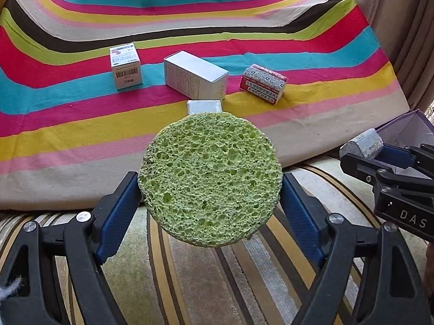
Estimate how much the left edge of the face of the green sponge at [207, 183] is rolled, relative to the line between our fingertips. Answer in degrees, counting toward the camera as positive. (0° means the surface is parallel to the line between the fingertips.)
-3
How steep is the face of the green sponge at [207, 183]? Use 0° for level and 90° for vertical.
12°
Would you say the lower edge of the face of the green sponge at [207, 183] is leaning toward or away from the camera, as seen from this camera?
toward the camera
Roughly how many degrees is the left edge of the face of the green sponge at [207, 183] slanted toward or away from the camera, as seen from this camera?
2° away from the camera
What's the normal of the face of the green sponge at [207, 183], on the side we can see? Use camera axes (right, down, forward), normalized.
x=0.00, y=-0.38, z=-0.93
